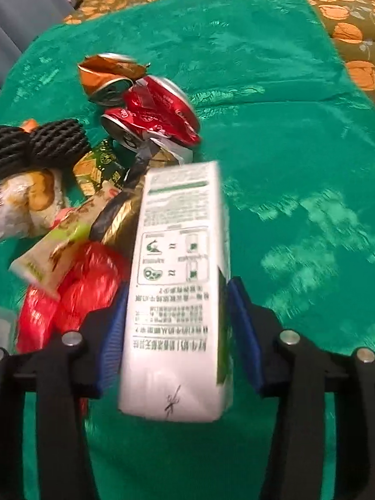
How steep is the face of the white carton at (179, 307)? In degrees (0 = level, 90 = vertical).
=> 8°.
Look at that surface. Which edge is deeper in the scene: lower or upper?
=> Upper.
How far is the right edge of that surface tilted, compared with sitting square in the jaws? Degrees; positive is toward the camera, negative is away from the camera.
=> 15
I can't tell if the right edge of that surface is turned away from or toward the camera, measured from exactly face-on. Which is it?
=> Toward.
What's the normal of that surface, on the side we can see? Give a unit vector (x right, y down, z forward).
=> x=-0.22, y=-0.46, z=-0.86
